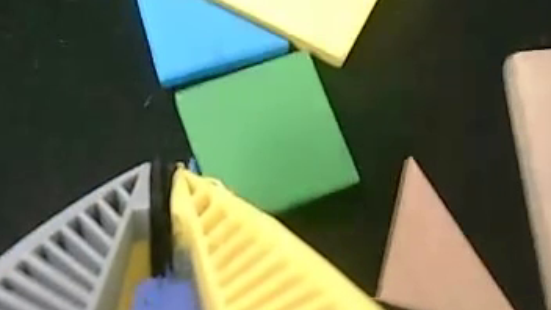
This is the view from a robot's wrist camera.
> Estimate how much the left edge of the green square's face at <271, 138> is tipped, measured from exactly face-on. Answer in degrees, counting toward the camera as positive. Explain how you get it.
Normal (right, down, forward): (0.09, -0.18, -0.98)
Result: 5
